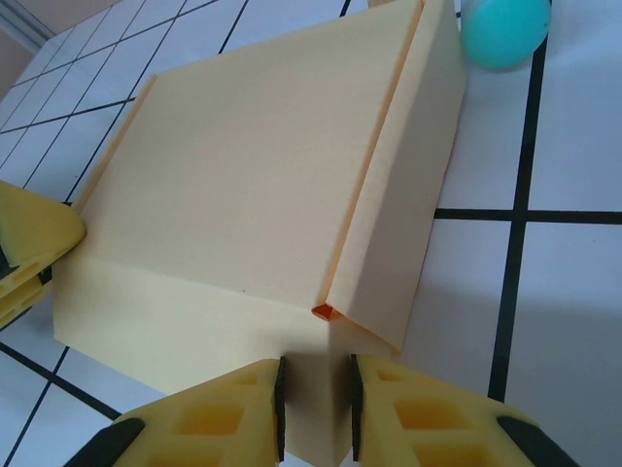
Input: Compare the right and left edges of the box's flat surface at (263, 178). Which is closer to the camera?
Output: Right.
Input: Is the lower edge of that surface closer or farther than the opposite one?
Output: Closer.
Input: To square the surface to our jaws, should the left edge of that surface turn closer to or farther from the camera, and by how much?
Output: Turn it closer to the camera by 29 deg.
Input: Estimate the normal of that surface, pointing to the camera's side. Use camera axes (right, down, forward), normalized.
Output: (-0.50, -0.44, -0.75)
